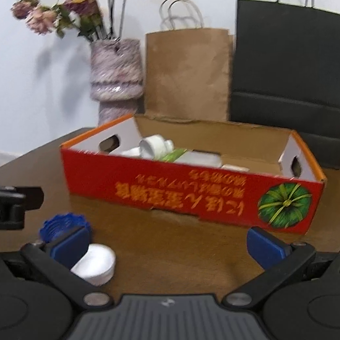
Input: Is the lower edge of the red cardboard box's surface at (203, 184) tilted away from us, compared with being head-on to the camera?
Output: yes
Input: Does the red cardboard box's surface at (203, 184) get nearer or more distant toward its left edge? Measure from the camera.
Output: more distant
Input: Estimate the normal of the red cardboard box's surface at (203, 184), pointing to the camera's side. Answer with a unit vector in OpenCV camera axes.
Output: [-0.30, 0.44, -0.85]
